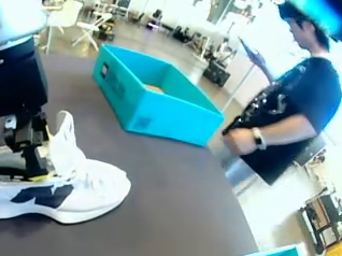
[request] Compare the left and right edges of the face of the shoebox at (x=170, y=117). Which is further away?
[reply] Right
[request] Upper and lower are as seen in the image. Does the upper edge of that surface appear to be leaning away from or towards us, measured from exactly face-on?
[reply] Towards
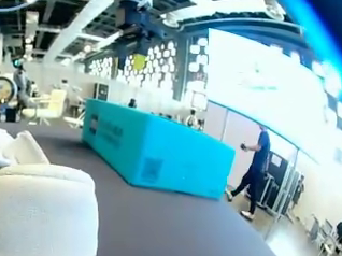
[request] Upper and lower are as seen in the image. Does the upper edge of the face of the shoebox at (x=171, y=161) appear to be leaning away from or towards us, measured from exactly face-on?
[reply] Towards
